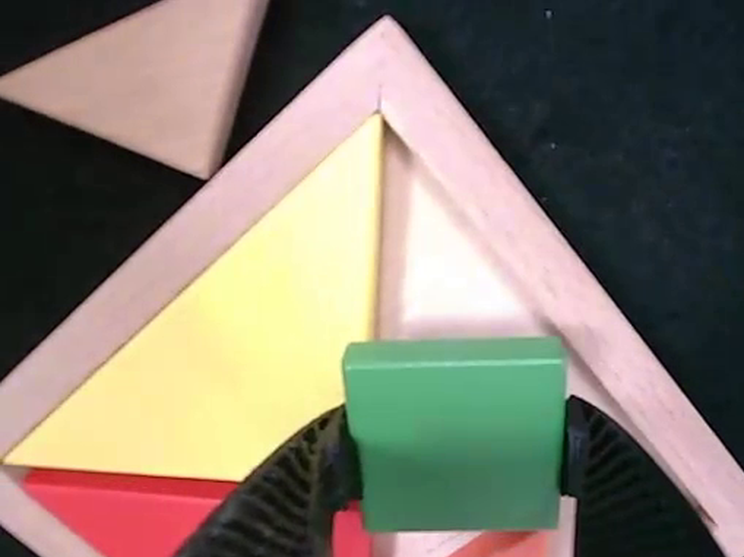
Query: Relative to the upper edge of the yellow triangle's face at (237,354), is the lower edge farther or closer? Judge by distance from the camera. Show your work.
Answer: Normal (right, down, forward): (-0.08, 0.28, -0.96)
Result: Farther.
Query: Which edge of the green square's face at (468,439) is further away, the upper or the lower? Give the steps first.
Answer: Normal (right, down, forward): (-0.14, 0.32, -0.94)
Result: The lower edge.
